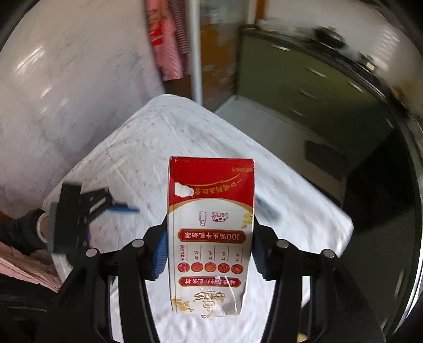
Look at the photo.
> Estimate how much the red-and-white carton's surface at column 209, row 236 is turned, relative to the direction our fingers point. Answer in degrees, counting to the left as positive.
0
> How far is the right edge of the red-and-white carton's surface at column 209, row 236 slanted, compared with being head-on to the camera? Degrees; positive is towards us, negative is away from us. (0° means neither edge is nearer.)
0
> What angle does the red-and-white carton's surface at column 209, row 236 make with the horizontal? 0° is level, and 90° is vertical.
20°.
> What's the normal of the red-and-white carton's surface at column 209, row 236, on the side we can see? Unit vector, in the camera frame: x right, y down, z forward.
[0.02, -0.16, -0.99]
